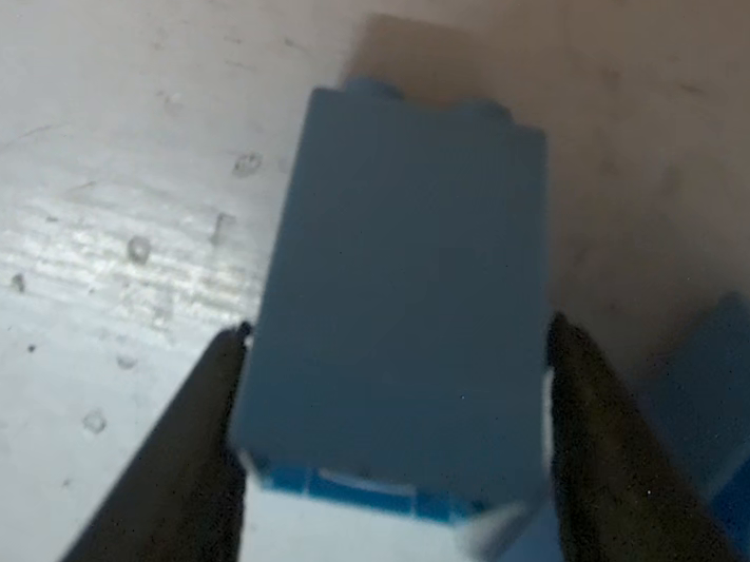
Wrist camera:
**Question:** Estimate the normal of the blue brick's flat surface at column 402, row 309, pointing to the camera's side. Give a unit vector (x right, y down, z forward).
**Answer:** x=0.18, y=-0.23, z=-0.96

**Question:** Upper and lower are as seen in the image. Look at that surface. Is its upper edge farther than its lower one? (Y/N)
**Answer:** Y

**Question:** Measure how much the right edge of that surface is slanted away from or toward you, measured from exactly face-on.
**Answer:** 12° away from me

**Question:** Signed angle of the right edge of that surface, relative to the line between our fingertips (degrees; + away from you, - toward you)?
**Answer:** 12

